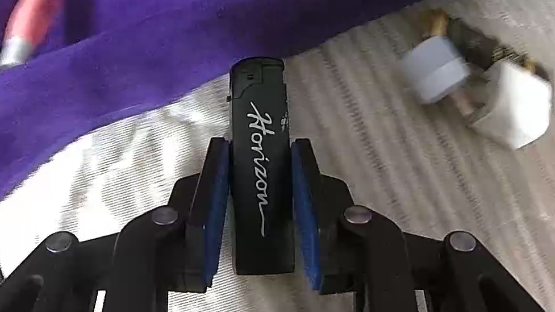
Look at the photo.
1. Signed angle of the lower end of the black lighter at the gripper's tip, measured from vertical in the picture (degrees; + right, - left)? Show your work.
Ends: lower 263,274; upper 259,57
Result: 1
